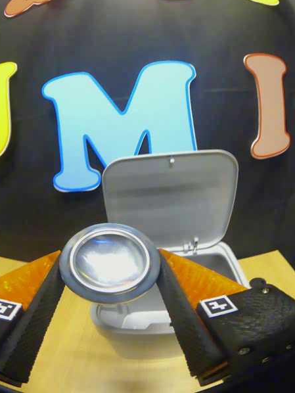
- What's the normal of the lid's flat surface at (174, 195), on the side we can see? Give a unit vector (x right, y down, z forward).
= [0.00, 0.50, -0.87]
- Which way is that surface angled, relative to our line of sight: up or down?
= Down
